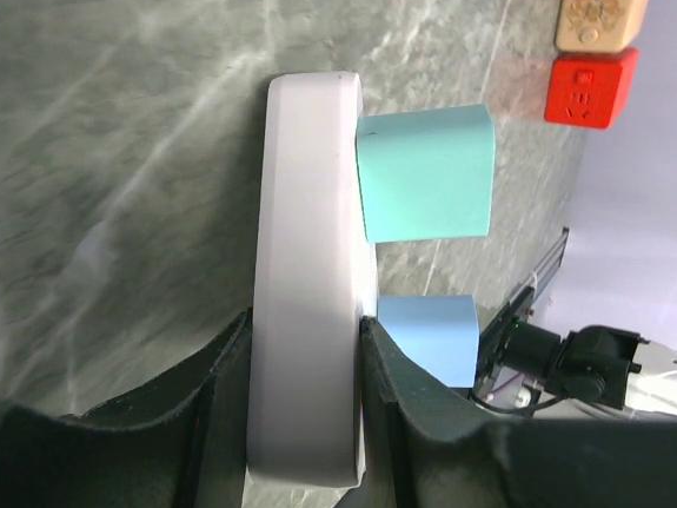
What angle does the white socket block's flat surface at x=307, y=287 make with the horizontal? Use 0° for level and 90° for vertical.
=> 68 degrees
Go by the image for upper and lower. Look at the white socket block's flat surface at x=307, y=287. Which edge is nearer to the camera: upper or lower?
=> lower
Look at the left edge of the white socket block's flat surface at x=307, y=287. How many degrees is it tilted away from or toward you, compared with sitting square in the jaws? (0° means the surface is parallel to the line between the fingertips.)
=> 4 degrees away
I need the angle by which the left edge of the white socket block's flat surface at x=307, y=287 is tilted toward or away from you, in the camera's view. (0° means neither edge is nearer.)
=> 7 degrees away
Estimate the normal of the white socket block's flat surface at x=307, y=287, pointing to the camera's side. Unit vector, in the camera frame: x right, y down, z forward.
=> (-0.06, -0.30, -0.95)
